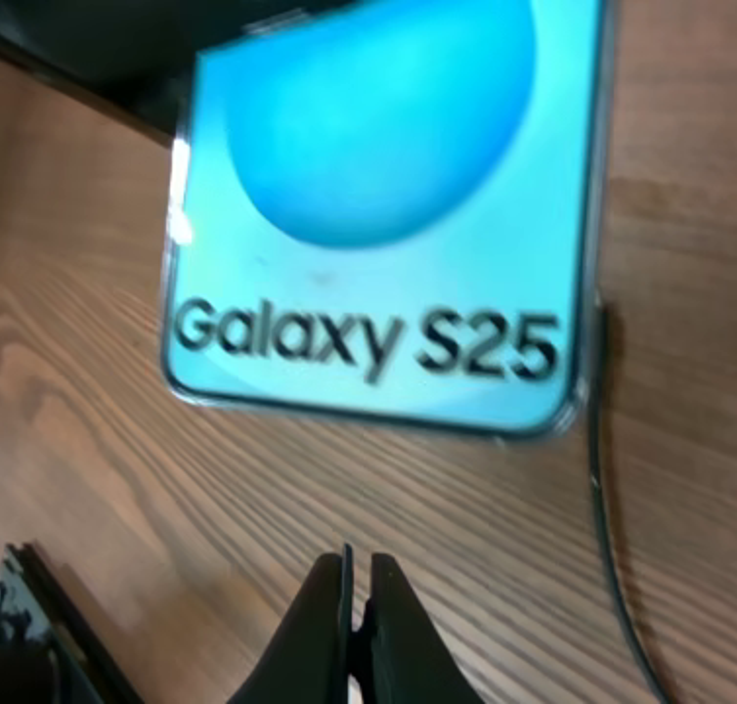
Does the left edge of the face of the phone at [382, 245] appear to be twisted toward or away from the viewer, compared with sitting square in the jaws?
Away from the viewer
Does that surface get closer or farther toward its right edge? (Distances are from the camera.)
Closer
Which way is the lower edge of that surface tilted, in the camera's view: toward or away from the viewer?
Toward the viewer
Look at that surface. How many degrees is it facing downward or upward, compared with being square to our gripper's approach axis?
Upward by 30 degrees
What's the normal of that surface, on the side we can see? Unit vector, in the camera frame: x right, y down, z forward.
(-0.41, -0.09, -0.91)
